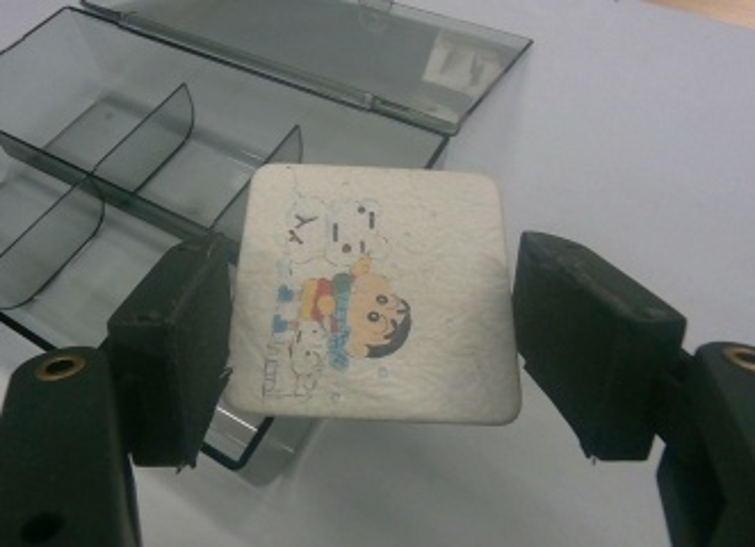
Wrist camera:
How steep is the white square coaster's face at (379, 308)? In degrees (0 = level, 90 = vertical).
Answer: 11 degrees
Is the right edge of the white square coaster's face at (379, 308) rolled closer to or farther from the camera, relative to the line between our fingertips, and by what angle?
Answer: 1 degree farther from the camera
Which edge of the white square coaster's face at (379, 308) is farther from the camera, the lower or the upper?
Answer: The upper edge
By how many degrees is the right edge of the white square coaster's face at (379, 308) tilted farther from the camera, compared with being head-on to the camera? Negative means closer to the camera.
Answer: 7
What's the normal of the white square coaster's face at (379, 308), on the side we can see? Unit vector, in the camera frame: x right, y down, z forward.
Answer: (0.10, -0.36, -0.93)
